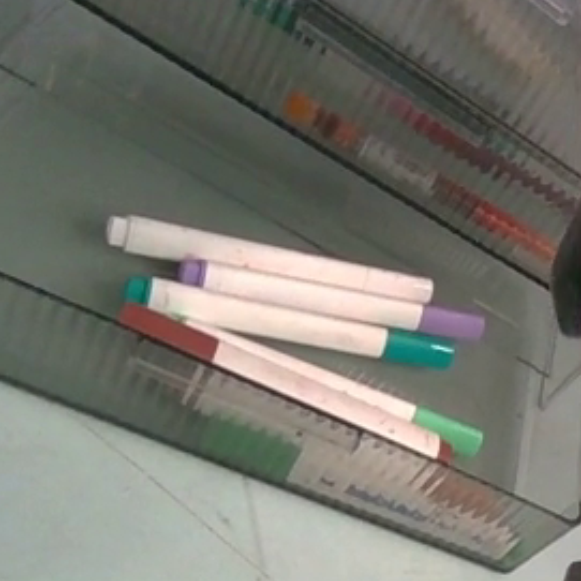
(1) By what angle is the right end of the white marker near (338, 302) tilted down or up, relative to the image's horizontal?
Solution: 11 degrees down
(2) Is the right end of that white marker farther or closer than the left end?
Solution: farther
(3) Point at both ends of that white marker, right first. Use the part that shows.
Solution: (483, 329) and (178, 271)
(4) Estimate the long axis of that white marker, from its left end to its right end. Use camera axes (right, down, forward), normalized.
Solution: [0.93, 0.16, 0.32]
